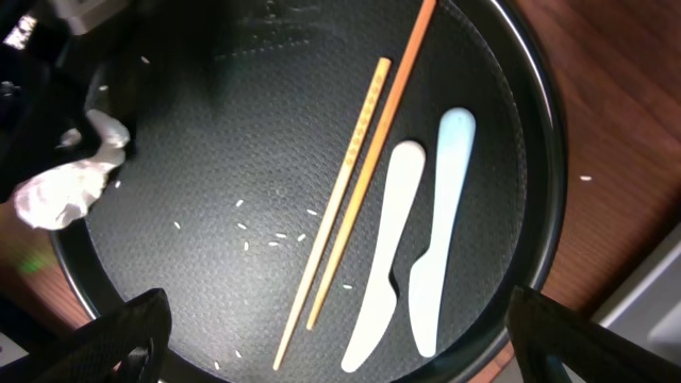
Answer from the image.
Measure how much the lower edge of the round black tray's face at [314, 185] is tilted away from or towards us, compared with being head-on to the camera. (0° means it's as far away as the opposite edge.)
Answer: away by 7 degrees
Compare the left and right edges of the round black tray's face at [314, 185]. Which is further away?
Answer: left
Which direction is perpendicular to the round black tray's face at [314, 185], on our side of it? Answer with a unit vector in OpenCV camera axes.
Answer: x=-0.14, y=0.14, z=-0.98
